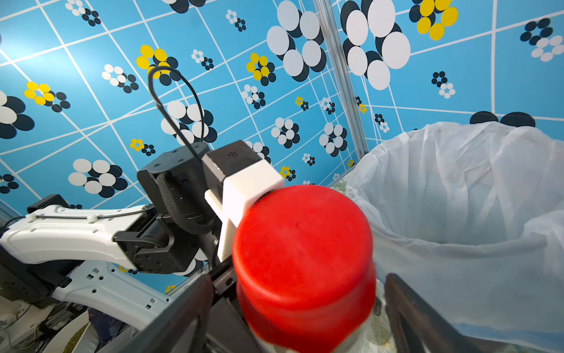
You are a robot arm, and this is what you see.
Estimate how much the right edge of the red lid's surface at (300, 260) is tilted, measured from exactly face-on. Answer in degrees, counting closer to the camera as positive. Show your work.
Normal (right, down, forward): [-0.10, -0.74, -0.67]
Result: 2

